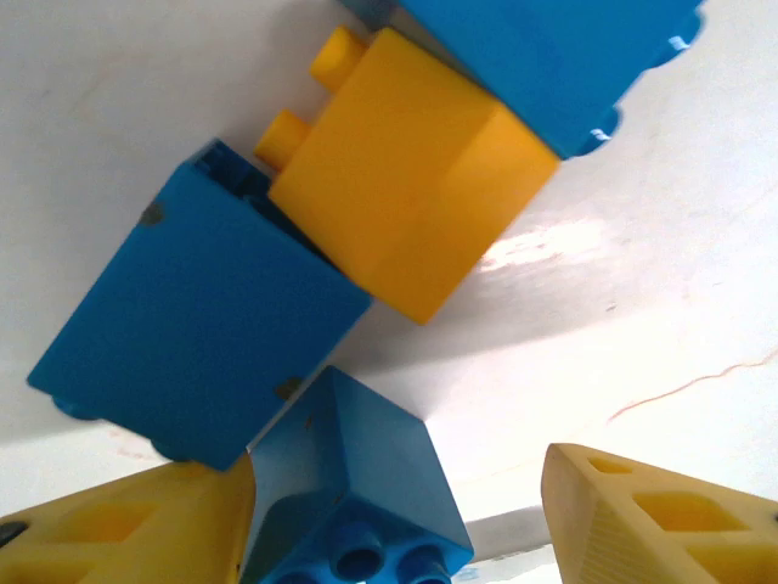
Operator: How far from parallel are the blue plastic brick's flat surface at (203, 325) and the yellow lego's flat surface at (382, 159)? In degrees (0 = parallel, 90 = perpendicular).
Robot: 35 degrees
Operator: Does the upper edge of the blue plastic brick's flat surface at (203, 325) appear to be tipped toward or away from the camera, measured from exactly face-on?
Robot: toward the camera
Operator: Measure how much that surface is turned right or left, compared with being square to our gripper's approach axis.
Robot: 11 degrees right
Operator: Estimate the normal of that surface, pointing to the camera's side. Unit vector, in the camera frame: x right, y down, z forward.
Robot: x=0.18, y=0.38, z=-0.91
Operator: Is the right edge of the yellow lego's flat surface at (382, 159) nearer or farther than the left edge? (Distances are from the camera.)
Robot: nearer
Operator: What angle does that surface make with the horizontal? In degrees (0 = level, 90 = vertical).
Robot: 37 degrees
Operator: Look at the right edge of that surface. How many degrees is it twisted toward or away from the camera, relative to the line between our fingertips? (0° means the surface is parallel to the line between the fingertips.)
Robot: 17 degrees toward the camera
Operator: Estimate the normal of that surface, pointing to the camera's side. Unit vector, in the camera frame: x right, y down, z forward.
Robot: x=-0.30, y=0.03, z=-0.95
